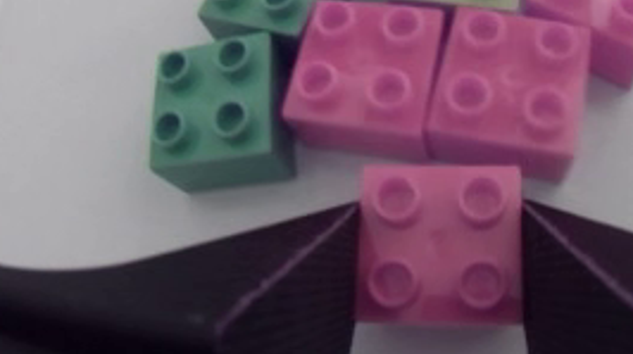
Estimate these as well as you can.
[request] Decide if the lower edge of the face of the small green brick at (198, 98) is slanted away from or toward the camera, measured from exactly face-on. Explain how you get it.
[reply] Normal (right, down, forward): (-0.28, -0.24, -0.93)
Result: Toward the camera.
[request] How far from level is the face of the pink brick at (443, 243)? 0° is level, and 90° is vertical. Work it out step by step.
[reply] Normal (right, down, forward): (-0.26, -0.12, -0.96)
Up: (-0.27, -0.29, -0.92)
Result: 10 deg.
